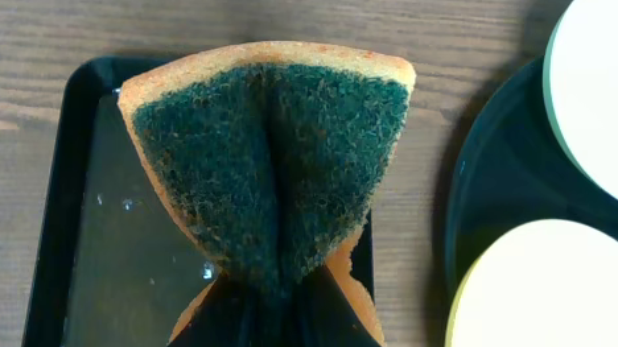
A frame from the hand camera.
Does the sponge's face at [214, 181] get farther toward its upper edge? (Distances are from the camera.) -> No
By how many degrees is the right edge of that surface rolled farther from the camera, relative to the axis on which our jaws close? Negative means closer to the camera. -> 5
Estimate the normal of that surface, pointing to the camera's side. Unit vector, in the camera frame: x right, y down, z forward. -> (0.17, 0.26, -0.95)
